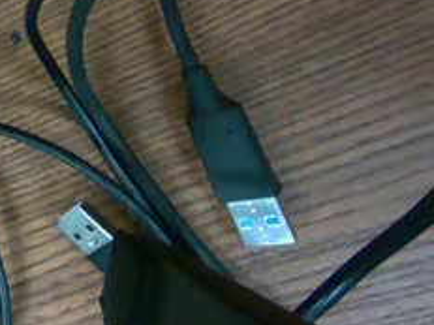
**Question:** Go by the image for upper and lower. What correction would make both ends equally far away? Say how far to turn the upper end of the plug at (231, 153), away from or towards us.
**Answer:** Turn it 8° away from us.

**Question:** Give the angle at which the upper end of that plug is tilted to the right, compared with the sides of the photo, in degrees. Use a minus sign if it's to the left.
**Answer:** -24

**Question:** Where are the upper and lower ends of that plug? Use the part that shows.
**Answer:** (193, 67) and (272, 247)

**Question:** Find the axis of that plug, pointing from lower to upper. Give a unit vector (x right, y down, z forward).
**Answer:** [-0.32, -0.94, -0.14]

